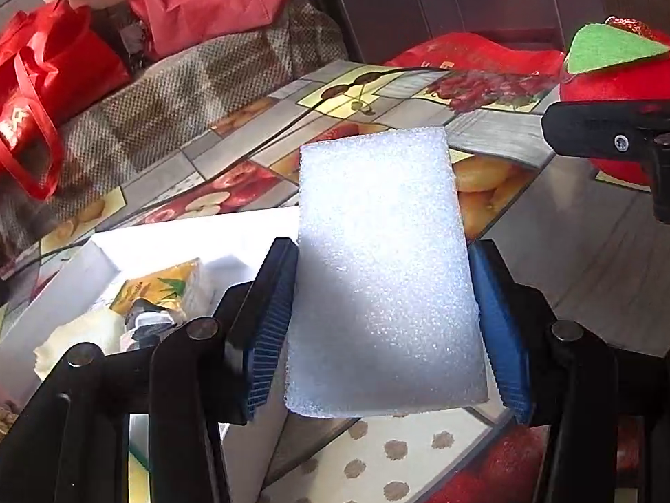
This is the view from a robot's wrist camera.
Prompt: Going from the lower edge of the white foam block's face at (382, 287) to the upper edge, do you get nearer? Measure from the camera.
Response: No

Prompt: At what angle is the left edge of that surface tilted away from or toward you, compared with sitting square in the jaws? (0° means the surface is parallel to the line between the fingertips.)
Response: 8 degrees away

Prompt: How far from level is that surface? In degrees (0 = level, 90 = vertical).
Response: 25 degrees

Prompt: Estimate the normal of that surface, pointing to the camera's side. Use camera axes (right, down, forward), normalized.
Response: (-0.21, -0.43, -0.88)

